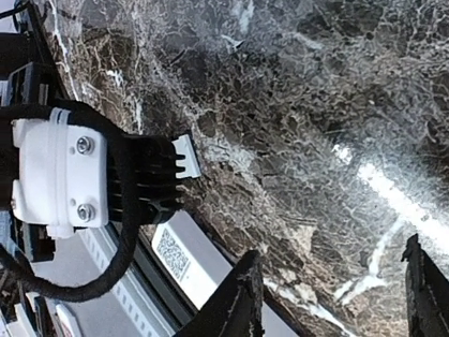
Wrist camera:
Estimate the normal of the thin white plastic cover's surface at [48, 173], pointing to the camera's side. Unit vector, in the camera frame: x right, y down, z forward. x=-0.04, y=0.12, z=-0.99
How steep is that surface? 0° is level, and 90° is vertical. 44°
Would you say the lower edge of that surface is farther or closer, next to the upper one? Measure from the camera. farther
